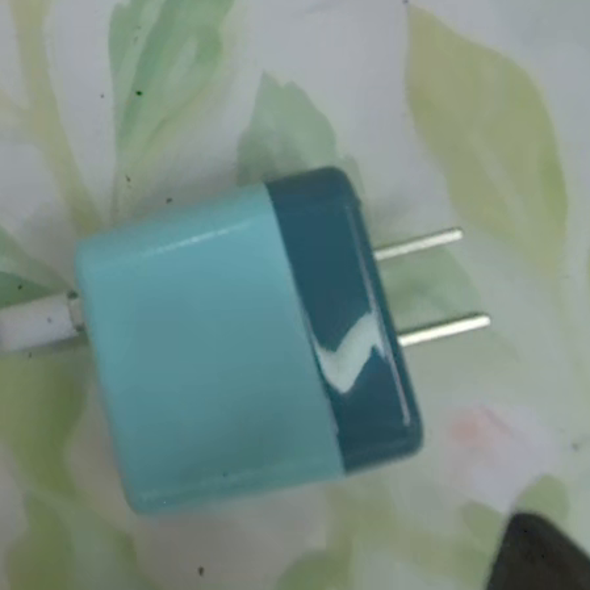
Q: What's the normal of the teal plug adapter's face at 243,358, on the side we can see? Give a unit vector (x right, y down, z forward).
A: x=0.14, y=0.11, z=-0.98
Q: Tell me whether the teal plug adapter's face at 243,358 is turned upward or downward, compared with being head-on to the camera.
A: Down.
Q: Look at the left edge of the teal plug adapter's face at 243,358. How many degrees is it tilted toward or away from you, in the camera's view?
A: Toward by 5°.
